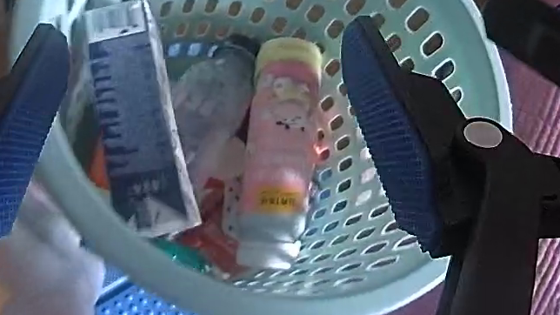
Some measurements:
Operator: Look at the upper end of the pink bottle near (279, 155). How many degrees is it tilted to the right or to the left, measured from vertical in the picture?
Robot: 4° right
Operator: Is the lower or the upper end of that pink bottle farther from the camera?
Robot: upper
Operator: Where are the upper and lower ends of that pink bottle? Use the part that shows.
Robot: (287, 38) and (269, 271)
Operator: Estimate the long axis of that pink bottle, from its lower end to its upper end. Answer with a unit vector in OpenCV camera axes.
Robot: x=0.06, y=-0.98, z=0.21
